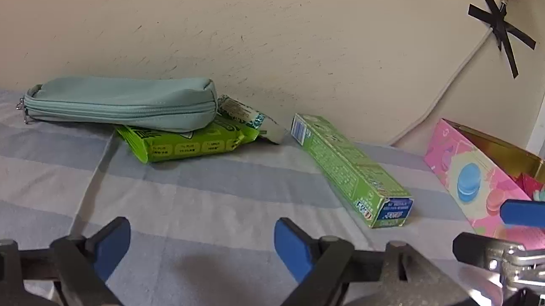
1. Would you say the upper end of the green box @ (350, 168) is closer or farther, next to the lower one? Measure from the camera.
farther
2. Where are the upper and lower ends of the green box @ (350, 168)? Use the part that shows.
(296, 113) and (401, 226)
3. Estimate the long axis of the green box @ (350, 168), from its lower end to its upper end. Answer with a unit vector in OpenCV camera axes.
(-0.31, -0.47, 0.83)
